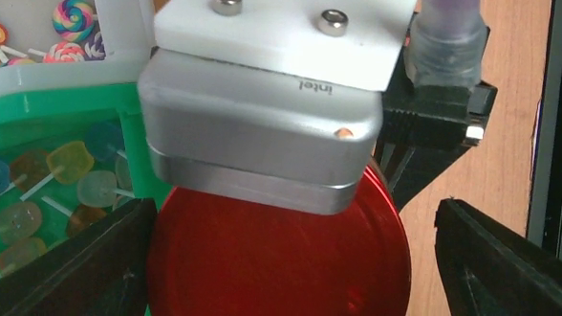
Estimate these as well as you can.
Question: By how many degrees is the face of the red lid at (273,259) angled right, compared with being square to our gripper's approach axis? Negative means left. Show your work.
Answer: Normal (right, down, forward): [-0.08, 0.25, -0.97]
Fingers: [0.04, -0.58, 0.82]
Result: -2

